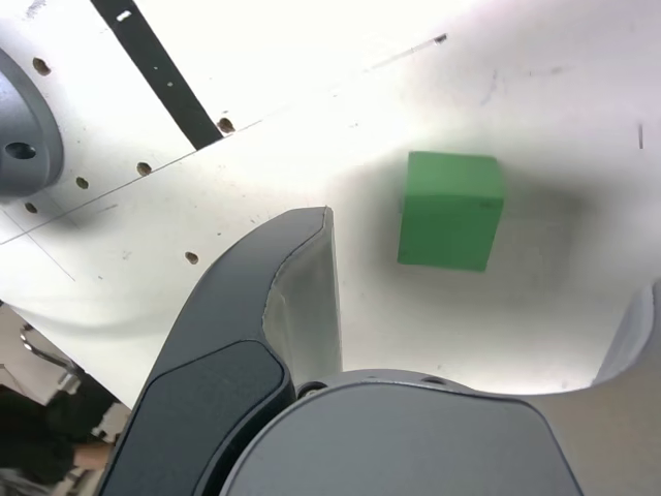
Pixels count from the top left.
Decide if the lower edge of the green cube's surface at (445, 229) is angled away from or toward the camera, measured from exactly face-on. Away from the camera
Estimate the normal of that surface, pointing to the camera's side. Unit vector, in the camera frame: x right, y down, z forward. [-0.19, 0.57, -0.80]
